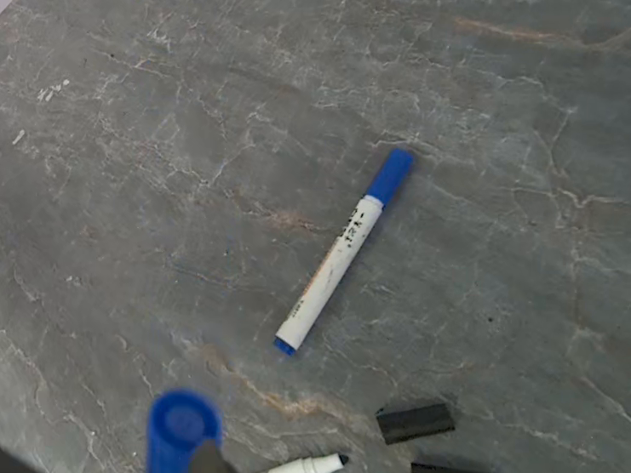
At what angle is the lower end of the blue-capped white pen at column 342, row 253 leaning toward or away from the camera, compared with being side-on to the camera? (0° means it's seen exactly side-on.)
toward by 14 deg
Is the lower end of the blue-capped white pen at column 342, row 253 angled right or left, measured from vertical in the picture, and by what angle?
left by 32 deg
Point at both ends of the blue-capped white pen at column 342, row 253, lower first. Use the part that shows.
column 281, row 350 and column 406, row 150
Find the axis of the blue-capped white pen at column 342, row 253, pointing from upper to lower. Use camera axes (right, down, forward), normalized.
x=-0.52, y=0.82, z=-0.23
